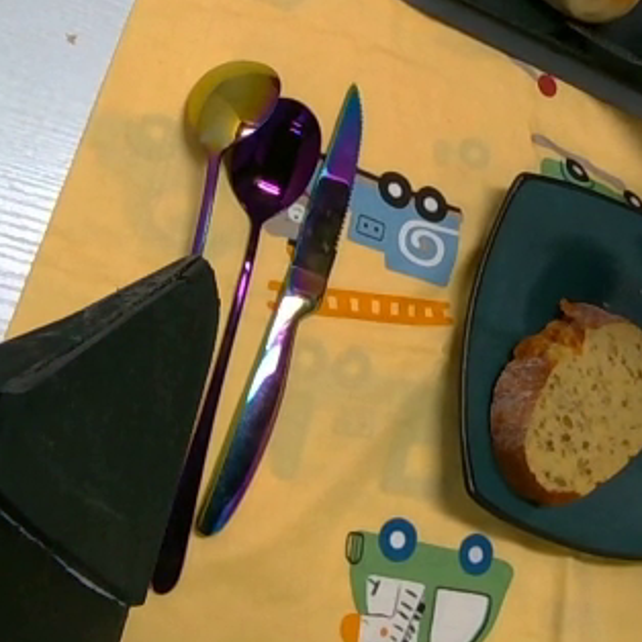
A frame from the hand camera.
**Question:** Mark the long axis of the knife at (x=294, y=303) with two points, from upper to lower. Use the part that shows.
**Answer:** (x=367, y=91) and (x=214, y=537)

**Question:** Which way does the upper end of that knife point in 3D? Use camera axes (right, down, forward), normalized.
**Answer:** [0.29, -0.93, 0.23]

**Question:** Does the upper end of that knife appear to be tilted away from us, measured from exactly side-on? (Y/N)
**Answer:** Y

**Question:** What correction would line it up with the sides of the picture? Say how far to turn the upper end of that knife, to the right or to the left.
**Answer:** turn it 19 deg left

